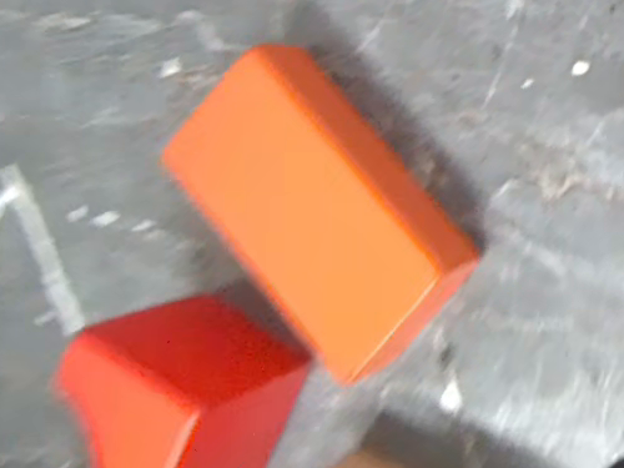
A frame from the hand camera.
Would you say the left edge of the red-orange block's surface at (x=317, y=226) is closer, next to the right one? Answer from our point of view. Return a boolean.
False
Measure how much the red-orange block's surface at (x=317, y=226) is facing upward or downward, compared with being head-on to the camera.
Down by 9°.
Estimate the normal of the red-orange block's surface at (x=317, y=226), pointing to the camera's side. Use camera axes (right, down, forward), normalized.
(-0.61, 0.13, -0.78)
